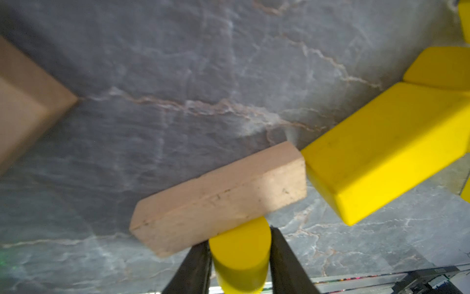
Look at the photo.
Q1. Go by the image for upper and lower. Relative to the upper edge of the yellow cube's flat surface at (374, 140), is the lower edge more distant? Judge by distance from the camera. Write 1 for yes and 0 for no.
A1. 0

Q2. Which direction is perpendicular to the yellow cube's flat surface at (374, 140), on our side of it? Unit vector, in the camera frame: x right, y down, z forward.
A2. x=-0.52, y=-0.63, z=-0.58

